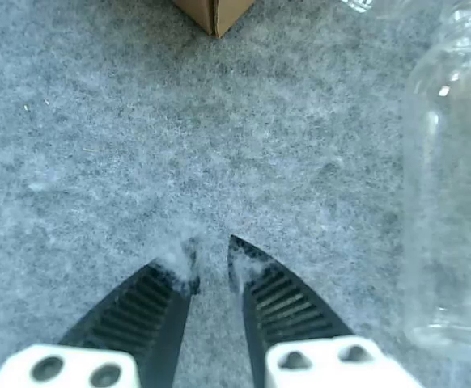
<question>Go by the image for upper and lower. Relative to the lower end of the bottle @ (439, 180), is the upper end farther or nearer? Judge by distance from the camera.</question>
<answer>farther</answer>
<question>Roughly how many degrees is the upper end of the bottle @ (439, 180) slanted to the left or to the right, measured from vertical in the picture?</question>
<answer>1 deg to the right</answer>
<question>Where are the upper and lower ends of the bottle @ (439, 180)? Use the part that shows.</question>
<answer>(440, 1) and (434, 353)</answer>
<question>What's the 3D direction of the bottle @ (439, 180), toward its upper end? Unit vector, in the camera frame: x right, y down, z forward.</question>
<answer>[0.06, -1.00, 0.07]</answer>
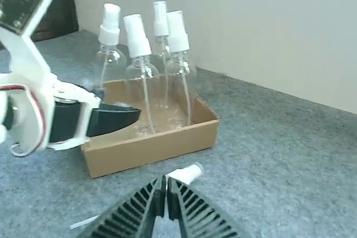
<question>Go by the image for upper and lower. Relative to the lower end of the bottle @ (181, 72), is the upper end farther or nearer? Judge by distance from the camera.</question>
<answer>nearer</answer>
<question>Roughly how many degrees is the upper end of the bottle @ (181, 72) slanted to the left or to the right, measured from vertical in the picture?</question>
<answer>5 deg to the left</answer>
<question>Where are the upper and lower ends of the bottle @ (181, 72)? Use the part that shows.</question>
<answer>(175, 11) and (186, 127)</answer>
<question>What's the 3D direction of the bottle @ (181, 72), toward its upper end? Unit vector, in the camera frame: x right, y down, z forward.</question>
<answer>[-0.10, -0.85, -0.52]</answer>
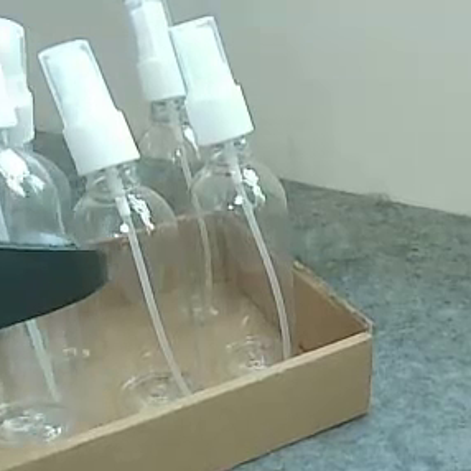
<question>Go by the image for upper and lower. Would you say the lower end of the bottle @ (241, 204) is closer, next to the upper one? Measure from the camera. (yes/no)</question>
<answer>no</answer>
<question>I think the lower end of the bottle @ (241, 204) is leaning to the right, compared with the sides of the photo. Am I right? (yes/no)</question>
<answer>yes</answer>
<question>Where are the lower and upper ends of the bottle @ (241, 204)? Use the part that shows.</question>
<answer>(287, 364) and (189, 20)</answer>
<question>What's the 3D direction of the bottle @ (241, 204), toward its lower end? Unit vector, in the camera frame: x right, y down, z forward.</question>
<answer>[0.25, 0.87, 0.42]</answer>
